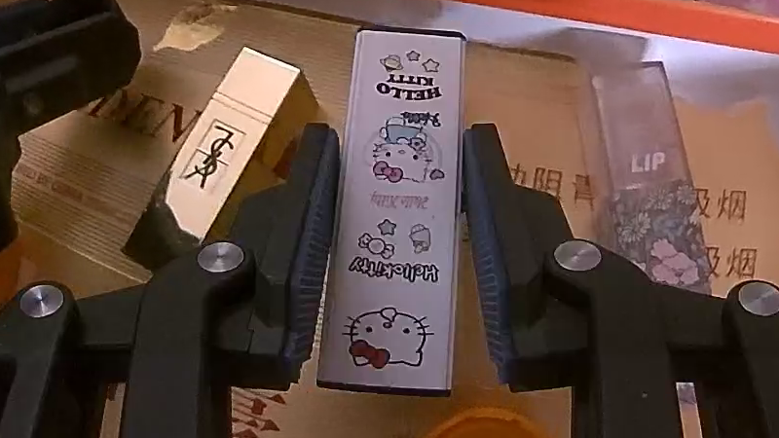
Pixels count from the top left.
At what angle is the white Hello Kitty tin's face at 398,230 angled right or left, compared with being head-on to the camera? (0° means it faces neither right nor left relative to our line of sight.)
Left by 1°.

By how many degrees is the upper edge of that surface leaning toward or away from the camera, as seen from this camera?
Away from the camera by 12°.

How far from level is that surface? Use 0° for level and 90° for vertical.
5°.

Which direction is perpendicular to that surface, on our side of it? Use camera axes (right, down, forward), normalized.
(-0.03, -0.23, -0.97)

